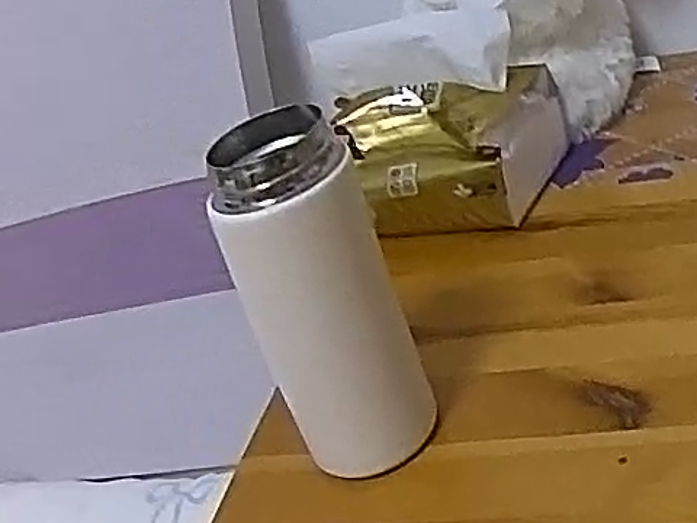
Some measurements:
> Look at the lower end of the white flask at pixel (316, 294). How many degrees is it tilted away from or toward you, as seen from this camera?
Away by 28 degrees.
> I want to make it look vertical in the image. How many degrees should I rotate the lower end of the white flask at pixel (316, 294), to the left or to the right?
Turn it left by 19 degrees.
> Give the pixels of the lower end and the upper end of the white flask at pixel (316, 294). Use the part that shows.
(383, 471) and (262, 113)
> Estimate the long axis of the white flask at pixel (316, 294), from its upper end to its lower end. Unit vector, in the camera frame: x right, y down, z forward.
[0.29, 0.85, 0.44]
